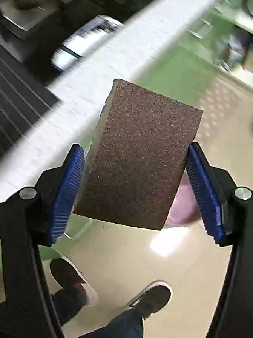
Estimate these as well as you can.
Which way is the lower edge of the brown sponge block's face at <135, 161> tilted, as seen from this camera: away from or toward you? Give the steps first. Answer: Normal (right, down, forward): [0.20, 0.28, -0.94]
Result: Away.
